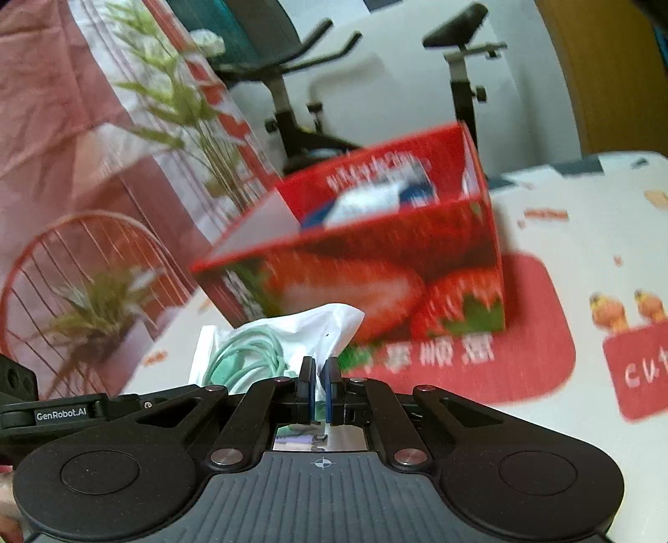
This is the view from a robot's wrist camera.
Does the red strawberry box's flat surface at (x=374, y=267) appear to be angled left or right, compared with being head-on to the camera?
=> Left
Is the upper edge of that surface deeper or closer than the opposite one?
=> Closer
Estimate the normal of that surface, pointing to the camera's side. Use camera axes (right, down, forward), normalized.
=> x=-0.31, y=0.62, z=-0.72
